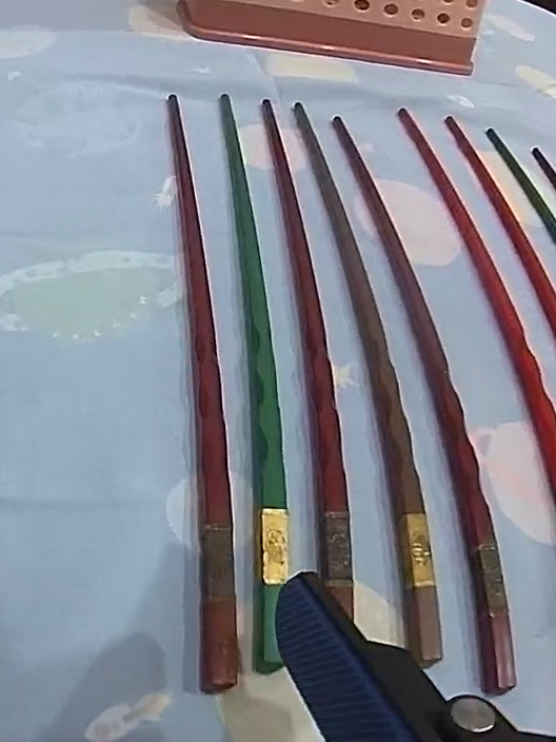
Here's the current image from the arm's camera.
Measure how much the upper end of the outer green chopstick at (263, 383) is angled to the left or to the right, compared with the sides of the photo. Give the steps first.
Ends: upper (223, 95); lower (270, 672)
Result: 5 degrees left
